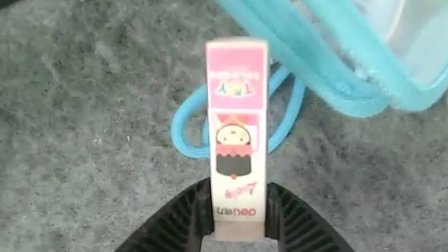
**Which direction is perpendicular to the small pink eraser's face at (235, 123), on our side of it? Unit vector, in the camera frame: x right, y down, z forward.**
(-0.15, 0.35, -0.92)

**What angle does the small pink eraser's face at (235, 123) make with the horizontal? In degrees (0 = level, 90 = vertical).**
16°

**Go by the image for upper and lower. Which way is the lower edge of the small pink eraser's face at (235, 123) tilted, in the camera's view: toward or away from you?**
Away

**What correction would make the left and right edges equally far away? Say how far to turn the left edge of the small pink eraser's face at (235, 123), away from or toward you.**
Turn it 7° toward me

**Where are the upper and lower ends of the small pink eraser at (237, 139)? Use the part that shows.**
(234, 37) and (240, 240)

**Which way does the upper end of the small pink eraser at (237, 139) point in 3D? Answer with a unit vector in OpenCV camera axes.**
(-0.04, -0.94, -0.35)

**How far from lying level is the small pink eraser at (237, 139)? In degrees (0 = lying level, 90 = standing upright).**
14°

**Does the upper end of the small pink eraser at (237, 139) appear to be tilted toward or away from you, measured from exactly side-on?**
Toward

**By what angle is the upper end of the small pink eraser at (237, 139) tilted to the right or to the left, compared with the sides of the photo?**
2° left

